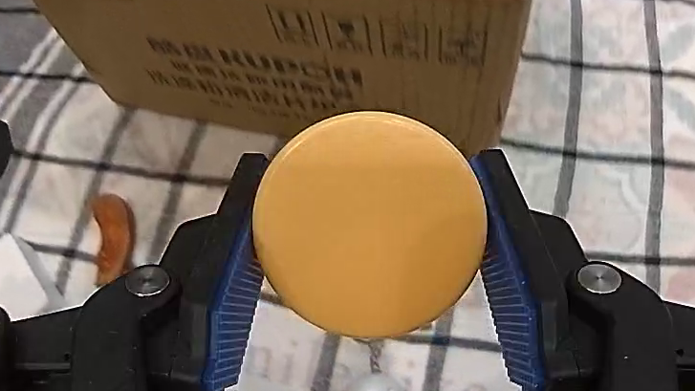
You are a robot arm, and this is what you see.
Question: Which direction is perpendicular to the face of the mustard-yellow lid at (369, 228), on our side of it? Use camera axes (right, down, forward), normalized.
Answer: (-0.06, 0.03, -1.00)

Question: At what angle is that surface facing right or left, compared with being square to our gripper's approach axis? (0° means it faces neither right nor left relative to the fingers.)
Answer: 2° left

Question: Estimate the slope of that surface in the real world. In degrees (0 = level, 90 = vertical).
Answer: 22°

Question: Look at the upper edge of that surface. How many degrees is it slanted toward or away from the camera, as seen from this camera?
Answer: 5° toward the camera

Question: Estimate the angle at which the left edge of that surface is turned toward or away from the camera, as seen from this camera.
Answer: 1° away from the camera

